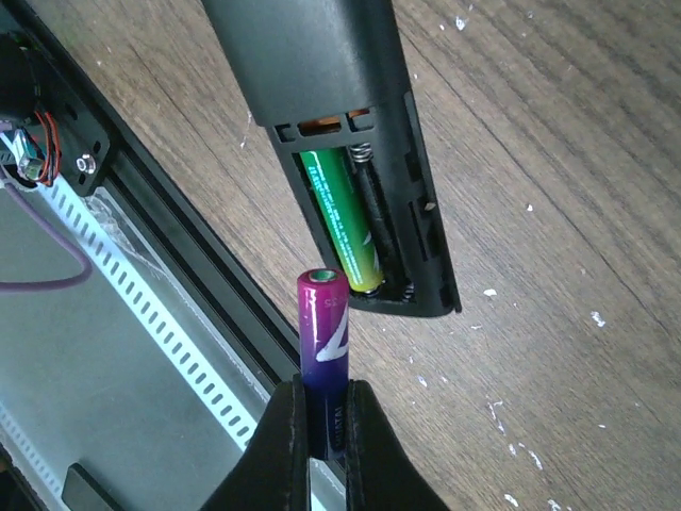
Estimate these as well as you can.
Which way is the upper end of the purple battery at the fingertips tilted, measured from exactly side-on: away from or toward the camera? toward the camera
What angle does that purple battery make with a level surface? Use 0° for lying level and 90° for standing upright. 2°
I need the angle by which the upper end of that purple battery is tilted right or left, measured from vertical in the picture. left by 3°
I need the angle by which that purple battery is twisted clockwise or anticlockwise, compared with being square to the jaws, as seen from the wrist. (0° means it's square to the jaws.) anticlockwise by 2°
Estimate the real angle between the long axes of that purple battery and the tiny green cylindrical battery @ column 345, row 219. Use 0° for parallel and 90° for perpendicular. 19°
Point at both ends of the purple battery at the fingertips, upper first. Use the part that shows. column 318, row 269 and column 329, row 459
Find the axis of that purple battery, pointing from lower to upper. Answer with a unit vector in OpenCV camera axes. x=-0.04, y=-0.95, z=-0.31
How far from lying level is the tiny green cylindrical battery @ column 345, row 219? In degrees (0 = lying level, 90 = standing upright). 18°
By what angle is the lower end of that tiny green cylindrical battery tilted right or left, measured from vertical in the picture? right by 19°
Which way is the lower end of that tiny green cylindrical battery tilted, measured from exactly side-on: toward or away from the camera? away from the camera
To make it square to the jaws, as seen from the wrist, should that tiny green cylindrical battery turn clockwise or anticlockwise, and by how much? turn it clockwise by 18°
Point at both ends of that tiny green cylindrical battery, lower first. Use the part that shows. column 370, row 291 and column 319, row 146
